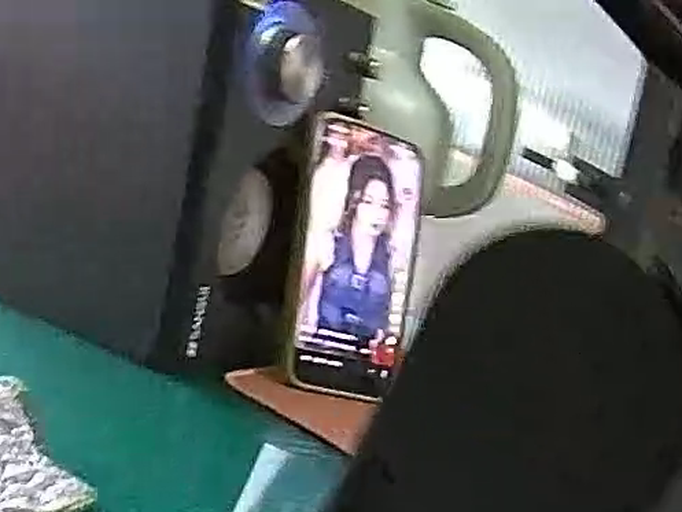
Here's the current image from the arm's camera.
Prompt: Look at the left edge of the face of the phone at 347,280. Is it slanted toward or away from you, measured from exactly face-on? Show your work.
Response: Normal (right, down, forward): (0.63, 0.12, -0.77)
Result: Toward

